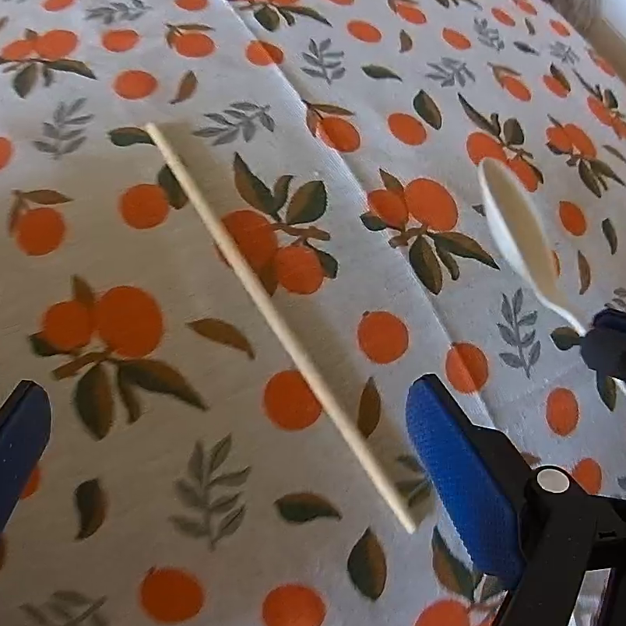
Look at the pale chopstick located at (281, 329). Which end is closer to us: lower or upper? Lower
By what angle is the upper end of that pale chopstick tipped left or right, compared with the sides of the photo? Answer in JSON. {"direction": "left", "degrees": 33}
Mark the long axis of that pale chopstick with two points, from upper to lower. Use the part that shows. (148, 124) and (413, 532)
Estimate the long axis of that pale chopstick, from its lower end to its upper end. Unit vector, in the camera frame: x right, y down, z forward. (-0.55, -0.82, 0.15)
